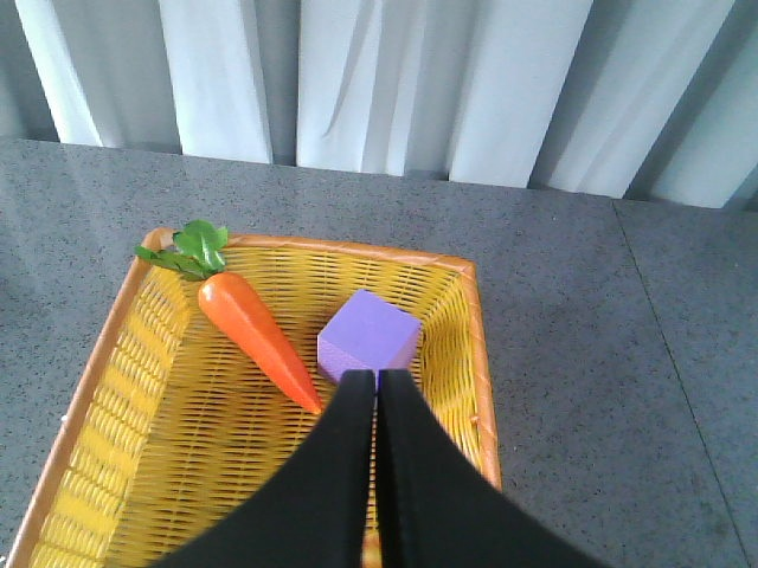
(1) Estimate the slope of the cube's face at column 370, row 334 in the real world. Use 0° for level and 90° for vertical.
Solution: 3°
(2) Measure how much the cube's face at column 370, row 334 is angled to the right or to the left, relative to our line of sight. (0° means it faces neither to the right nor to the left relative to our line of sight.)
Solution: Right by 5°
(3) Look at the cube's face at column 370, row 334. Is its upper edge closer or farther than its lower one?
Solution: Farther
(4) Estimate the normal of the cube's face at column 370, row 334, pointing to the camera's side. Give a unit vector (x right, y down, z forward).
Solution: (0.09, -0.62, -0.78)
